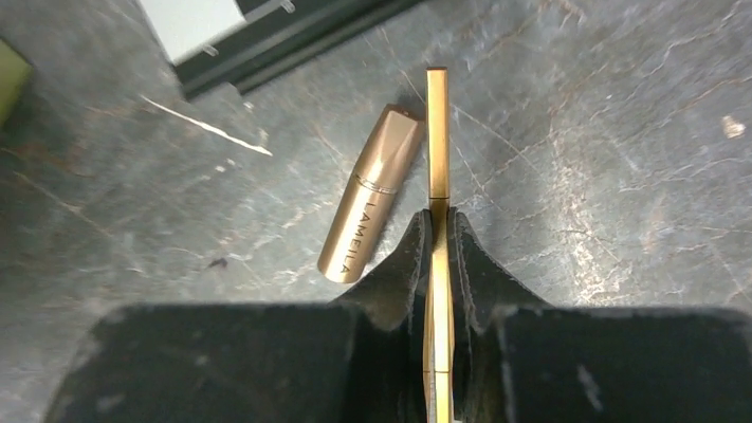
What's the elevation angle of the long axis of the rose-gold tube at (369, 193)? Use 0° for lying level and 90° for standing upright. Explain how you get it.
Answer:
Ends: upper (403, 108); lower (335, 281)
Axis, lower to upper (right, down, forward): (0.34, -0.88, -0.34)
Up: (-0.29, 0.29, -0.91)
Result: 2°.
